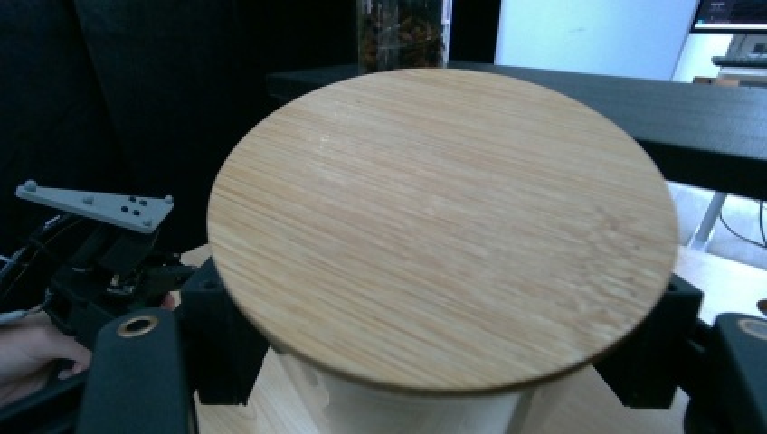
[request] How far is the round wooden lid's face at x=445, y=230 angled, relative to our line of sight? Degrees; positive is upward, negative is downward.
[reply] 42
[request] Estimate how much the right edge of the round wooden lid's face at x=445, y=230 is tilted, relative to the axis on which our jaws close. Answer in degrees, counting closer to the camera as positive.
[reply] 3
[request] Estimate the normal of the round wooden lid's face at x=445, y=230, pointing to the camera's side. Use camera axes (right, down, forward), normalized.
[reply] x=-0.04, y=-0.69, z=-0.73
